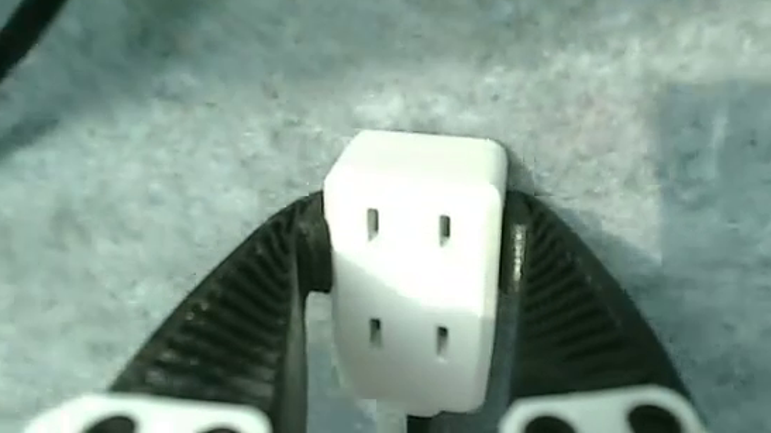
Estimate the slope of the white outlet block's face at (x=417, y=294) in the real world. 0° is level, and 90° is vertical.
4°.
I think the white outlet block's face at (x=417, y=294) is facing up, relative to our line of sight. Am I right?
No.
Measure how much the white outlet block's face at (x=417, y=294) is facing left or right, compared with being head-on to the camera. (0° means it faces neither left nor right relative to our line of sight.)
11° left.
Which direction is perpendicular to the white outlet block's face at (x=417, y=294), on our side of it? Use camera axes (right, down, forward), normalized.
[-0.20, 0.52, -0.83]
